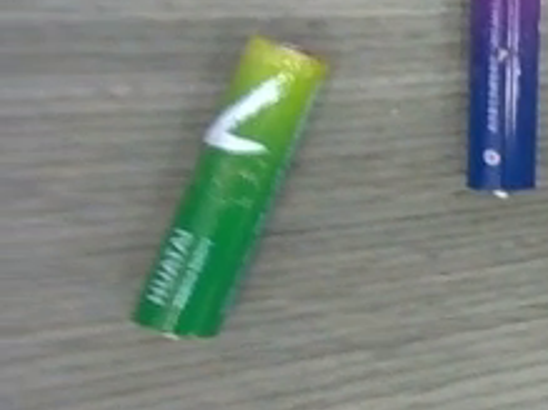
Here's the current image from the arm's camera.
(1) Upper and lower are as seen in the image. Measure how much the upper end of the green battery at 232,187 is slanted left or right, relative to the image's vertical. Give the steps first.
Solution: Ends: upper 289,47; lower 170,336
Result: Right by 22°
